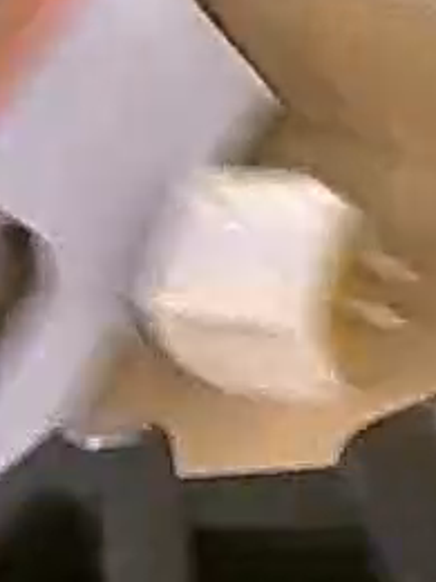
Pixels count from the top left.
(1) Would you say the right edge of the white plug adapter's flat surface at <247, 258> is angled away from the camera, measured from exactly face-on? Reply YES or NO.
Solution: NO
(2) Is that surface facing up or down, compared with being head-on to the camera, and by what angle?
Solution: Up by 36°.
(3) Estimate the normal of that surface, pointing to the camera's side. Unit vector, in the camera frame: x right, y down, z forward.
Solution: (-0.35, -0.53, -0.77)
